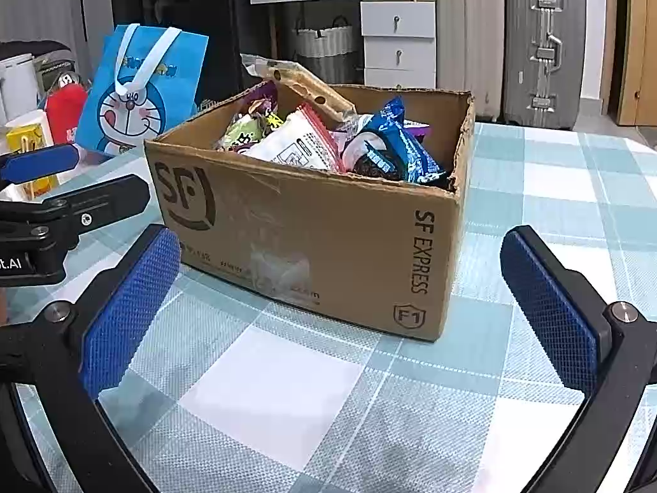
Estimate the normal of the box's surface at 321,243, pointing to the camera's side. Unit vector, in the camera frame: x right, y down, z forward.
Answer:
[-0.43, 0.58, -0.69]
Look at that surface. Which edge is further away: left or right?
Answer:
Left
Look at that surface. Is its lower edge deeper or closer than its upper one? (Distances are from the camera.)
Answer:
Deeper
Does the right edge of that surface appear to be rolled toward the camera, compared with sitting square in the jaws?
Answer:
Yes
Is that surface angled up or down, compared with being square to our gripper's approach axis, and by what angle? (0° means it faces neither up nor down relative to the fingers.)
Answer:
7° down
